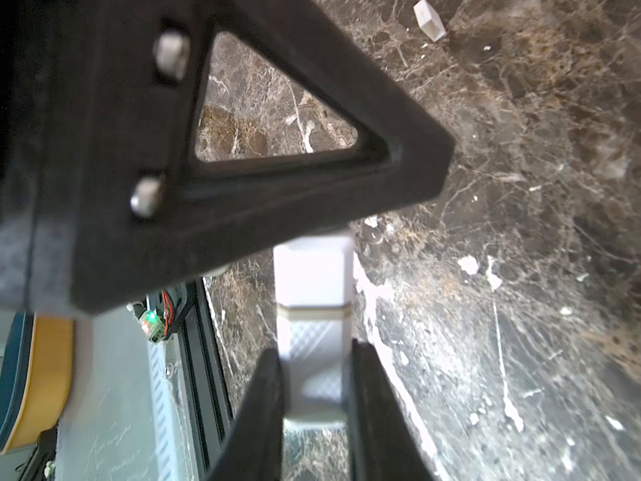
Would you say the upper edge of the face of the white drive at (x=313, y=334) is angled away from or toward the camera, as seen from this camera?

toward the camera

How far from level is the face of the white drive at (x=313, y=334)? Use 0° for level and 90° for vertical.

55 degrees

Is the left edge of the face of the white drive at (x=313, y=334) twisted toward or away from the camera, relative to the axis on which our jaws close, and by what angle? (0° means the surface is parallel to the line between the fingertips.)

0 degrees

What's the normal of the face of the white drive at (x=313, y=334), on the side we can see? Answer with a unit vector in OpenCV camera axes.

[0.01, 0.45, -0.89]

